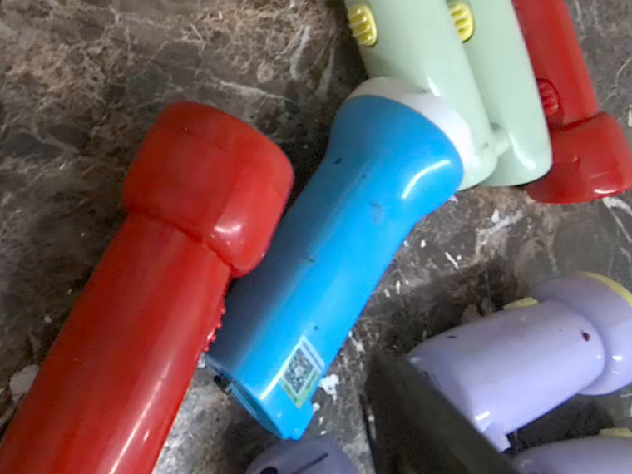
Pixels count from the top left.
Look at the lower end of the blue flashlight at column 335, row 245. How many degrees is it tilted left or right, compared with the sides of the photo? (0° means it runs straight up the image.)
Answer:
30° left
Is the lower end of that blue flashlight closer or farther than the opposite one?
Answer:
closer
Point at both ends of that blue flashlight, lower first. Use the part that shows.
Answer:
column 241, row 405 and column 426, row 90
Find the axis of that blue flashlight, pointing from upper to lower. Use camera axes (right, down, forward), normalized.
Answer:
[-0.52, 0.79, -0.32]
